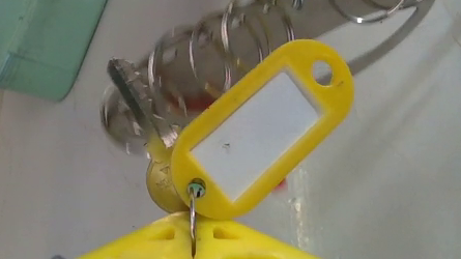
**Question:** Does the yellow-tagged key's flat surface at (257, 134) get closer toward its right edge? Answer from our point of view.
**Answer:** no

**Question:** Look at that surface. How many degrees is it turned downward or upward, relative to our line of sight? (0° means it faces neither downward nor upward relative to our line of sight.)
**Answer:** 4 degrees up

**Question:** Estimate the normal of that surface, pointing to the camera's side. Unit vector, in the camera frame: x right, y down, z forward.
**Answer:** x=0.22, y=-0.08, z=-0.97

